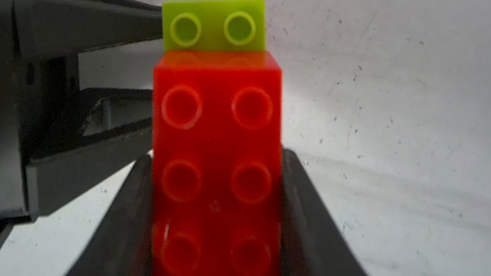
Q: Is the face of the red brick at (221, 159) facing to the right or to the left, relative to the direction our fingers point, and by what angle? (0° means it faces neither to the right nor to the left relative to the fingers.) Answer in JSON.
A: {"direction": "left", "degrees": 1}
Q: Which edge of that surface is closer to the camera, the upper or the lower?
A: The upper edge.
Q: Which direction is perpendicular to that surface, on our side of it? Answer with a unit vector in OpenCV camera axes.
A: [0.06, 0.40, -0.92]
